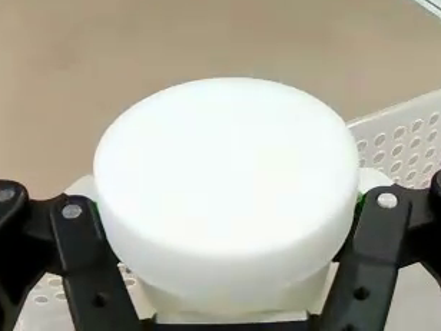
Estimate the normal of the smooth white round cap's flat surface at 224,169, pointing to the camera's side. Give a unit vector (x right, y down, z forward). (-0.09, -0.67, -0.74)
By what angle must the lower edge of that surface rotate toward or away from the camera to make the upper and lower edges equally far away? Turn it 42 degrees away from the camera
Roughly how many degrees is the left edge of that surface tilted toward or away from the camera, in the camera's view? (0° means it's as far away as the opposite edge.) 7 degrees away
